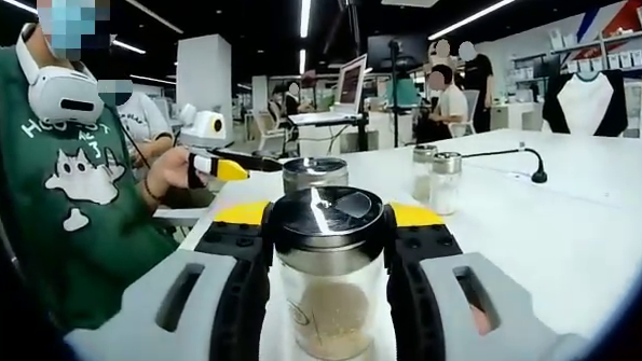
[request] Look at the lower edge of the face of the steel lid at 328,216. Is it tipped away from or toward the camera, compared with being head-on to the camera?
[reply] toward
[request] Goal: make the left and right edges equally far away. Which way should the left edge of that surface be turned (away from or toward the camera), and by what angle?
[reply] turn it toward the camera by 5 deg
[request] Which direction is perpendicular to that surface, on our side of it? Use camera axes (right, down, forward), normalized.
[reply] [-0.06, -0.91, -0.41]
